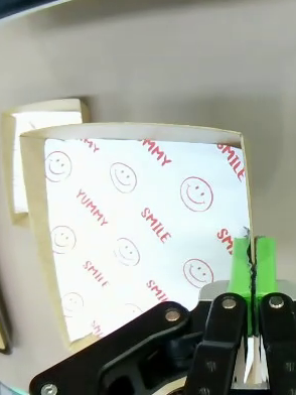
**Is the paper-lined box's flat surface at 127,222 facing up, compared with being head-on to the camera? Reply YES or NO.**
NO

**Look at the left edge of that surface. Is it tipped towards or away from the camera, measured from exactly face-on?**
away

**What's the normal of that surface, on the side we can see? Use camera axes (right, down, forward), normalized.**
[-0.43, 0.25, -0.87]

